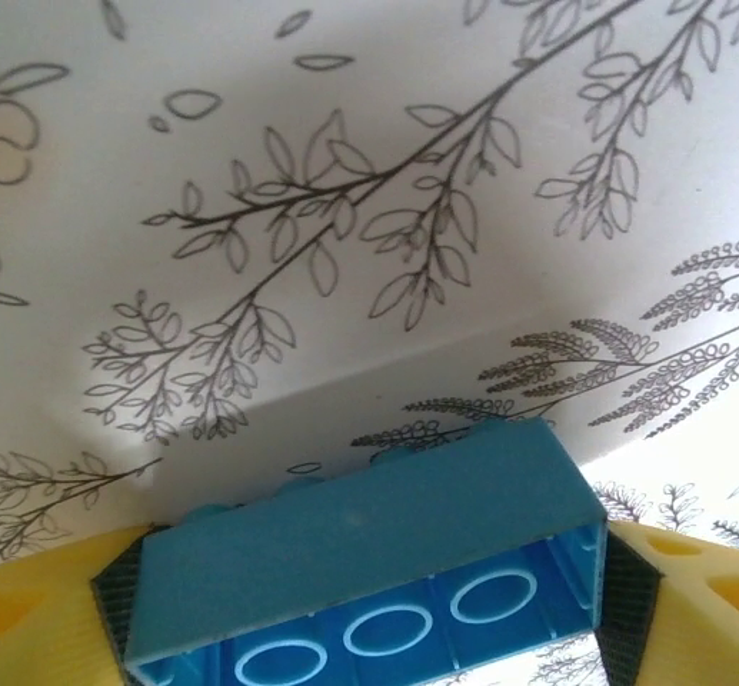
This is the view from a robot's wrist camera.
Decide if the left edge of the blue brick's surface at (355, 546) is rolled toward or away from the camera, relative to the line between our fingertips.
away

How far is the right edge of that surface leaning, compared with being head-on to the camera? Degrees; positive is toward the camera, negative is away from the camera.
11

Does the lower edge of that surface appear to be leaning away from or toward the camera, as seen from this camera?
toward

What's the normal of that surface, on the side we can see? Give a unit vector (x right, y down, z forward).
x=-0.16, y=-0.71, z=-0.69

